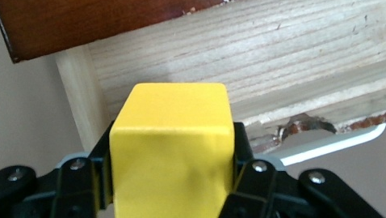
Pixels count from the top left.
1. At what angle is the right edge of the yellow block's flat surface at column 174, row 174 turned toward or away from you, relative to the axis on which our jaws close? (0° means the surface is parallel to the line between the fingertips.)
0 deg.
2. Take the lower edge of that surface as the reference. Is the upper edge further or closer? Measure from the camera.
Closer.
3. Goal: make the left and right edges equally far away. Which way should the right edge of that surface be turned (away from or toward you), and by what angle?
Turn it away from me by 5 deg.
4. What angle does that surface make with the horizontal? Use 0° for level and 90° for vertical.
5 deg.
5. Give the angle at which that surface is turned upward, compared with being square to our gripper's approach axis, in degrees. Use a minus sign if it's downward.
-1
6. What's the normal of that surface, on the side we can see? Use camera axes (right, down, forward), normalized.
[-0.02, 0.38, -0.93]
